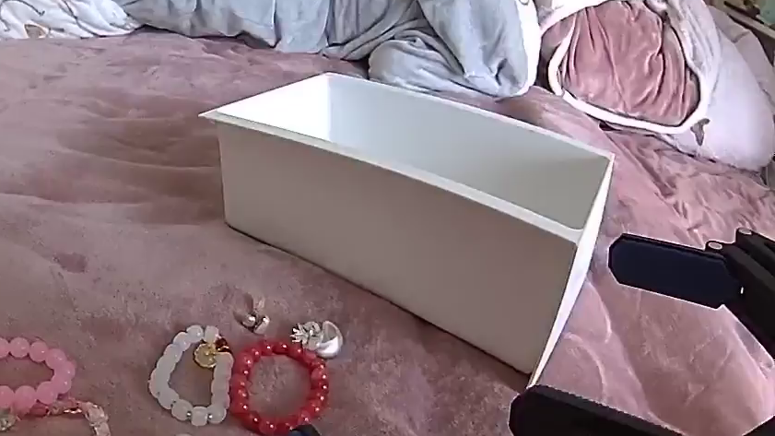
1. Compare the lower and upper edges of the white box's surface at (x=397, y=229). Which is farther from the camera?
Lower.
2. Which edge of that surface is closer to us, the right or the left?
Right.
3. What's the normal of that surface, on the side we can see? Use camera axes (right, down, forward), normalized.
[-0.51, 0.45, -0.74]
